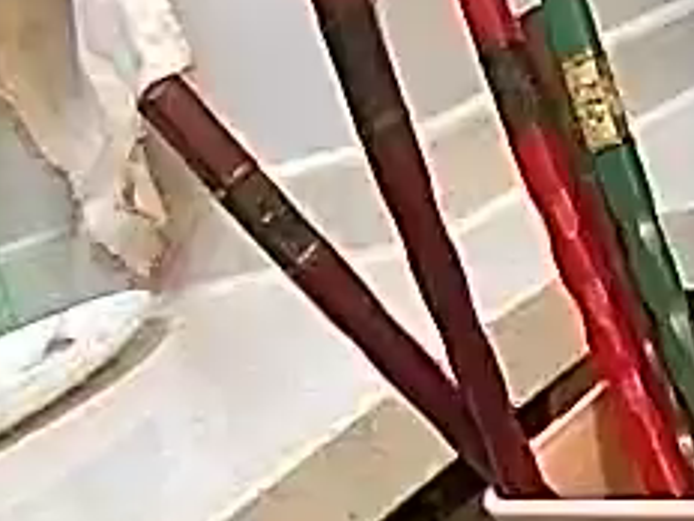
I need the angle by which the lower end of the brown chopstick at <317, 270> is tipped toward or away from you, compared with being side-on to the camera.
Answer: 14 deg away
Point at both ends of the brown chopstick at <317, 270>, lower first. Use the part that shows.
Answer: <486, 455> and <153, 85>
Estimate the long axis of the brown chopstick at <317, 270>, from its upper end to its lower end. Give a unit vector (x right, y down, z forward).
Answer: x=0.66, y=0.71, z=0.24
